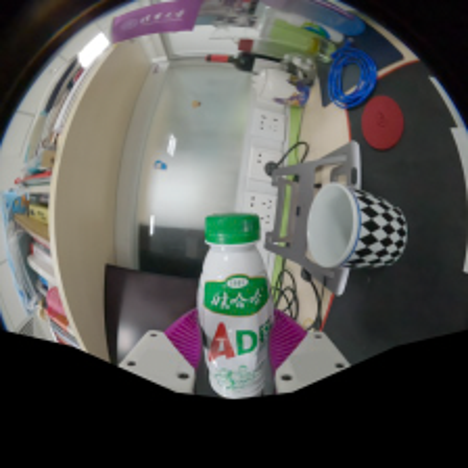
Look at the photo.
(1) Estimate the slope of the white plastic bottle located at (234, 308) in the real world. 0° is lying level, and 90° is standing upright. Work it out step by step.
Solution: Ends: lower (238, 398); upper (232, 214)
Axis, upper to lower (right, down, forward): [0.03, 1.00, -0.01]
Up: [-0.99, -0.09, -0.12]
Result: 7 degrees
